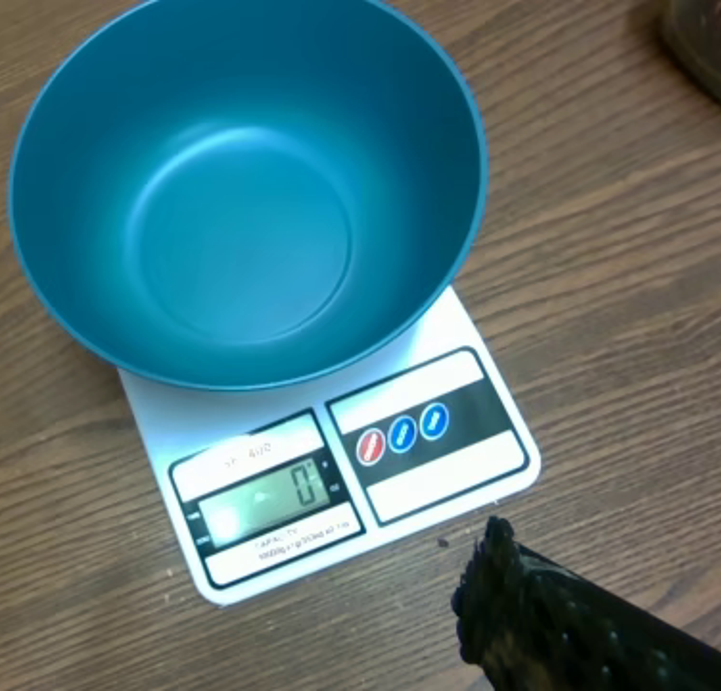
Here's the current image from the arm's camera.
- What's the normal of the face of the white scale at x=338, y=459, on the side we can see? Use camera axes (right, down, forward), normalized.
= x=0.15, y=-0.22, z=-0.96
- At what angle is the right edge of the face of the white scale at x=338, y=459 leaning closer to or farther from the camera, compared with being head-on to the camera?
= Farther by 7 deg.
